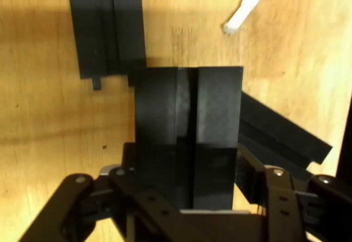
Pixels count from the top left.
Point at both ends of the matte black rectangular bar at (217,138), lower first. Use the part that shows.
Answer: (210,211) and (224,67)
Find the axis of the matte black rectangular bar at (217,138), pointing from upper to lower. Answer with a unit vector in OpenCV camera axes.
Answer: [-0.06, 0.98, 0.17]
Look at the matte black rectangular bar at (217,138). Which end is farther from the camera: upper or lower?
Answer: lower
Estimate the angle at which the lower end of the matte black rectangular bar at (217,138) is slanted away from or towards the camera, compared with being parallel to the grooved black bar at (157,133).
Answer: 0°
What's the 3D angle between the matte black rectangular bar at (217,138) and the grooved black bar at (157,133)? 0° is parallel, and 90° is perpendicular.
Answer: 2°
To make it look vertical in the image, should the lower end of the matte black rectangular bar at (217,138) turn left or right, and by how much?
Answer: turn it right by 6°
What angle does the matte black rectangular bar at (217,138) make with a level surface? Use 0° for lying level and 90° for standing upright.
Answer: 3°
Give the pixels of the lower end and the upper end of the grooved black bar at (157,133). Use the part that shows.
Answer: (156,200) and (158,68)
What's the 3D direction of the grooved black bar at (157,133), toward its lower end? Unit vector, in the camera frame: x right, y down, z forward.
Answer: [-0.03, 0.99, 0.15]
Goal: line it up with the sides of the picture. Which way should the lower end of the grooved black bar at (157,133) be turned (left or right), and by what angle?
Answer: turn it right by 1°
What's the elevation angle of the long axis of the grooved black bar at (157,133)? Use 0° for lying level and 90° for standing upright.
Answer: 4°
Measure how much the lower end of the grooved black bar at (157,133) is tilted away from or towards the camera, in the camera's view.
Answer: away by 13°
